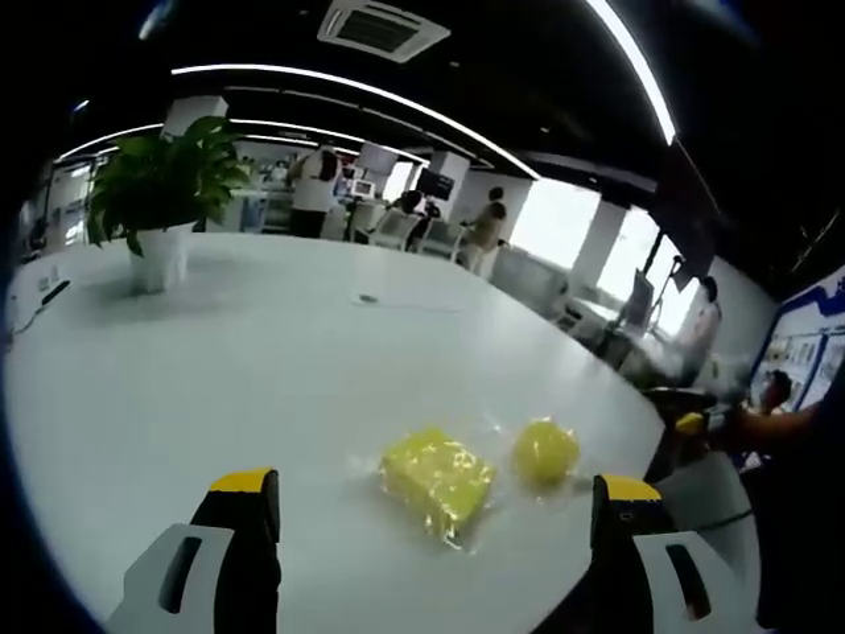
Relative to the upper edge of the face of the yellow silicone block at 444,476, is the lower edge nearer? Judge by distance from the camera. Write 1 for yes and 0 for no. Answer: 1
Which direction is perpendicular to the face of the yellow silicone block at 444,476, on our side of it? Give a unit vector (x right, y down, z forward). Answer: [0.33, -0.85, -0.42]
